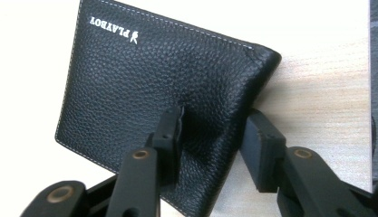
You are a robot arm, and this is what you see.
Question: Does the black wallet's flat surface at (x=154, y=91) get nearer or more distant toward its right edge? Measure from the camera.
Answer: Nearer

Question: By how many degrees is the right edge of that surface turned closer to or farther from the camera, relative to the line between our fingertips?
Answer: Closer by 16 degrees

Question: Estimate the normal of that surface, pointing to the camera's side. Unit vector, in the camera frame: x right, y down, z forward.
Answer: (-0.29, 0.13, -0.95)

